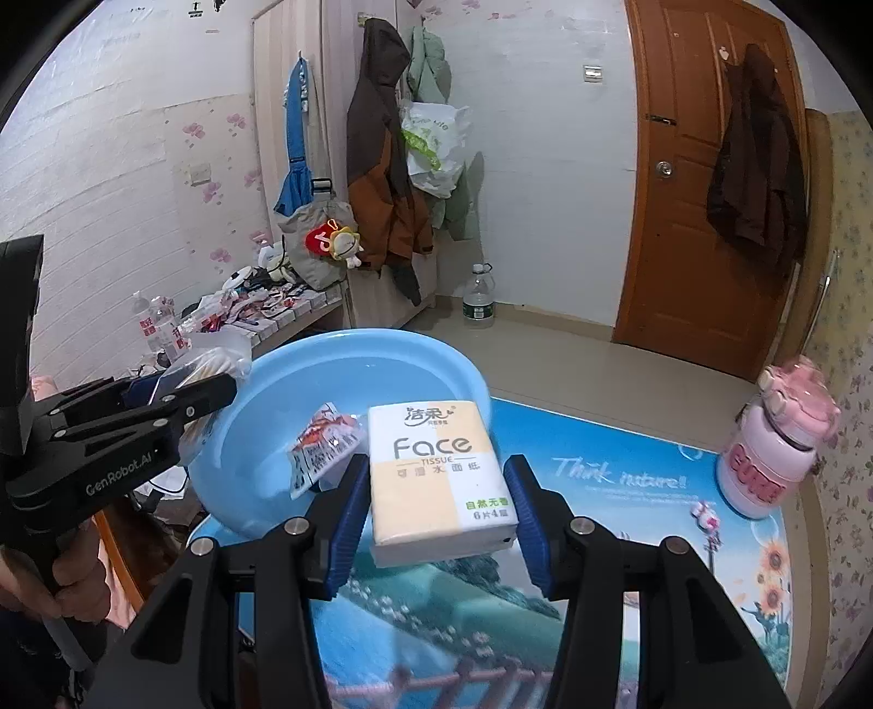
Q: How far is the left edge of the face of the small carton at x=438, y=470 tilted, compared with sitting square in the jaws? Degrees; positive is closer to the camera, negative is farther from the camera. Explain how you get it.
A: Normal (right, down, forward): [0.02, -0.83, -0.56]
Line between the fingertips: [1.00, 0.00, 0.00]
Result: 1
